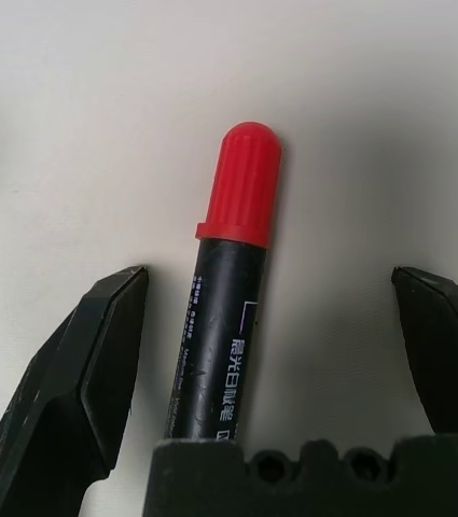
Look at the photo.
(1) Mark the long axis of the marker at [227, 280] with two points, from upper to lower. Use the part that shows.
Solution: [255, 122] and [199, 443]
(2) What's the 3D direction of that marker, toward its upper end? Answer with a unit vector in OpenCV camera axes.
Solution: [0.17, -0.98, 0.12]
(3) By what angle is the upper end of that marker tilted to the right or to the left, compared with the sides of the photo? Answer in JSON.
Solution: {"direction": "right", "degrees": 10}
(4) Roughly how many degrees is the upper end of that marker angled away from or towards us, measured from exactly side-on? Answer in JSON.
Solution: {"direction": "away", "degrees": 5}
